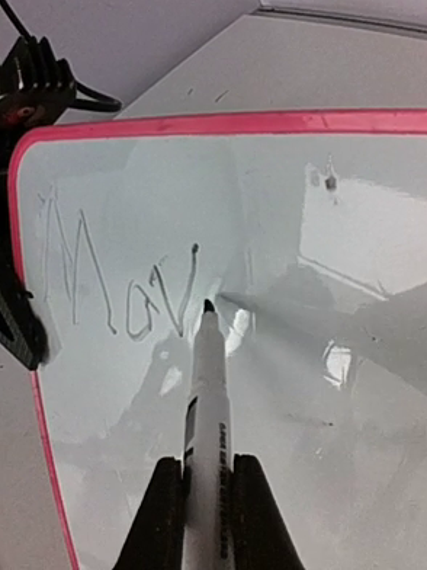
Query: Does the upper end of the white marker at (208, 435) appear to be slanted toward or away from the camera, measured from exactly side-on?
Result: Away.
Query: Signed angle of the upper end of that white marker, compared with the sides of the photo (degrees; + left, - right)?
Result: 0
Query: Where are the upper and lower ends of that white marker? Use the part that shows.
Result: (209, 301) and (207, 569)
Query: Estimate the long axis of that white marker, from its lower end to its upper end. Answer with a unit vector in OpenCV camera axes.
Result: [0.00, -0.48, 0.88]
